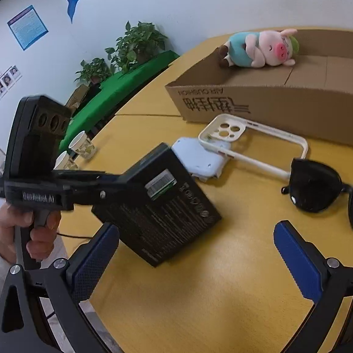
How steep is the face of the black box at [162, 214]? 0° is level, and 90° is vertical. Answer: 74°
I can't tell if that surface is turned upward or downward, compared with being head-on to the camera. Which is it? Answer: down
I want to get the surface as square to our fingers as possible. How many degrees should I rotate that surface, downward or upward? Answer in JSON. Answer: {"turn": "up", "degrees": 4}
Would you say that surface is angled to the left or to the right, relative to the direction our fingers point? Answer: right
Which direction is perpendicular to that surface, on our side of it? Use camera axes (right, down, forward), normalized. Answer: [0.27, 0.34, -0.90]
